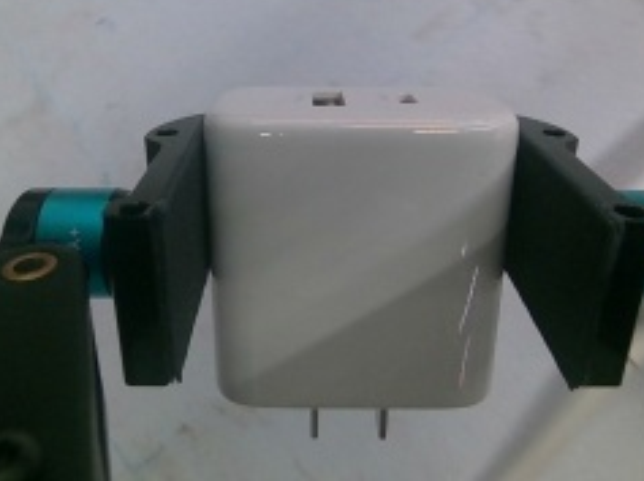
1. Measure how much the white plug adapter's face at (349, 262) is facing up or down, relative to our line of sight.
26 degrees down.
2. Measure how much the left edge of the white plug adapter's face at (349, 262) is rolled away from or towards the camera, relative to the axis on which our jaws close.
1 degree away from the camera.
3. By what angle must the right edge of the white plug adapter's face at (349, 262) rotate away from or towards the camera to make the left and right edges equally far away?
Turn it 4 degrees towards the camera.
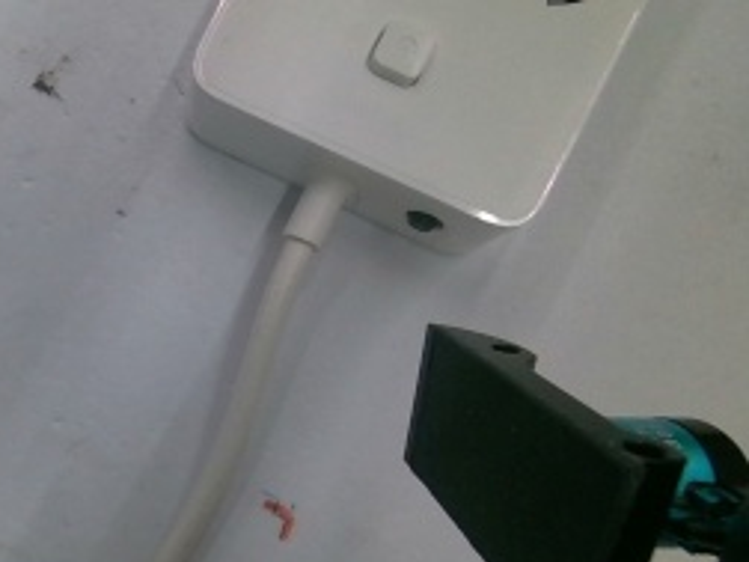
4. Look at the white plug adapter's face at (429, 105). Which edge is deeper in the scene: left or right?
The right edge.
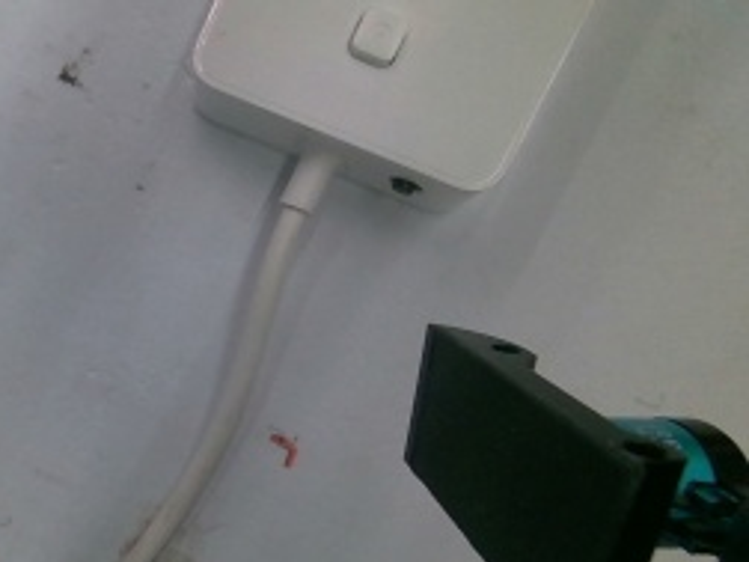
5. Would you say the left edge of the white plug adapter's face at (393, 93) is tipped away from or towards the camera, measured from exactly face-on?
Towards the camera.
